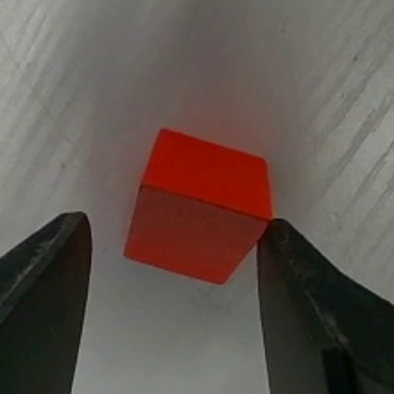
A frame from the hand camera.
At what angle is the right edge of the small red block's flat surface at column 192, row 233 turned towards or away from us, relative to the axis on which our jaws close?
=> 10° towards us.
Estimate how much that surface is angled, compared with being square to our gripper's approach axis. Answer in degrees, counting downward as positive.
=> 0
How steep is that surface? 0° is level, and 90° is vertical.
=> 32°.
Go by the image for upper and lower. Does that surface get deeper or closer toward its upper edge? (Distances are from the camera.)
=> Closer.
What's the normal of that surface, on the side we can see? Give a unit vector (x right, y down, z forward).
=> (-0.18, 0.79, -0.58)
